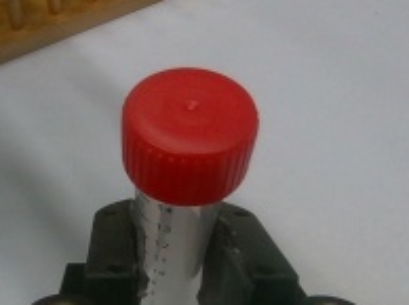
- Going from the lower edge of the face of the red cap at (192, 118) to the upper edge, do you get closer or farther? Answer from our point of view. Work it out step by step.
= Normal (right, down, forward): (0.14, -0.68, -0.72)
Result: Farther.
